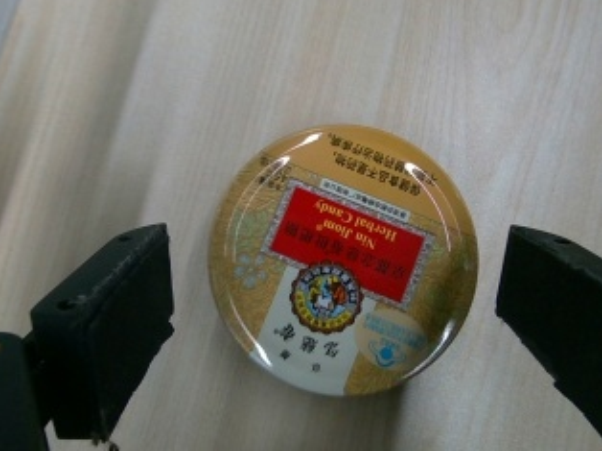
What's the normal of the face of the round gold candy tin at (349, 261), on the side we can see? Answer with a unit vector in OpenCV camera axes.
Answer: (0.01, -0.10, -0.99)
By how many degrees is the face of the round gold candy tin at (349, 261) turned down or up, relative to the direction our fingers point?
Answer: up by 24 deg
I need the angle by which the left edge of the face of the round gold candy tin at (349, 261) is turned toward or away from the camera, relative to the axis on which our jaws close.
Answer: 0 deg
